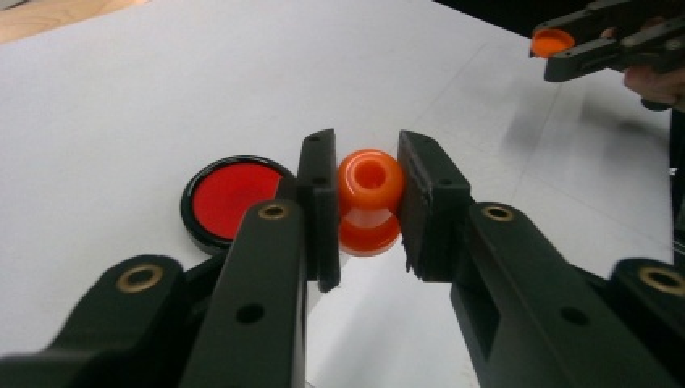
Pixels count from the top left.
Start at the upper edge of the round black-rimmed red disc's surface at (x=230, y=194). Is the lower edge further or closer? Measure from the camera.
Closer
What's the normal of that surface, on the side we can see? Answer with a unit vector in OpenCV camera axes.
[0.17, -0.61, -0.77]
